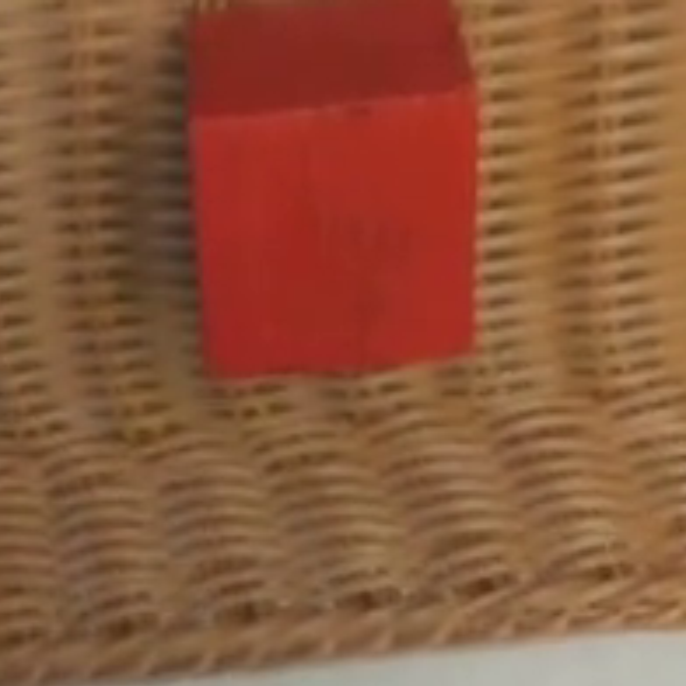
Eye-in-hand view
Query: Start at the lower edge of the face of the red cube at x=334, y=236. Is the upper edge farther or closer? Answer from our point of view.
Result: Closer.
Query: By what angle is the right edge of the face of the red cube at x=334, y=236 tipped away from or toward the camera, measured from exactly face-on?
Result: Away by 3°.
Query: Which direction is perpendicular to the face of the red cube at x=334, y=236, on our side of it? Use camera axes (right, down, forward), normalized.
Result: (0.04, 0.54, -0.84)
